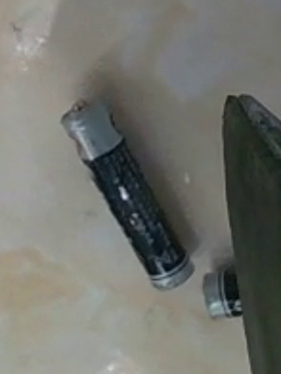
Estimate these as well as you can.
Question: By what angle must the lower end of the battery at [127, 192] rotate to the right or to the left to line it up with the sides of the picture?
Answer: turn it to the left by 29°

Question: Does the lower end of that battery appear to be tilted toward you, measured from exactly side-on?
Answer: no

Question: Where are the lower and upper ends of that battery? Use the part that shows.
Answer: [179, 285] and [77, 103]

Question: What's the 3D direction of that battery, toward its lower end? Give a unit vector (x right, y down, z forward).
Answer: (0.47, 0.84, 0.26)

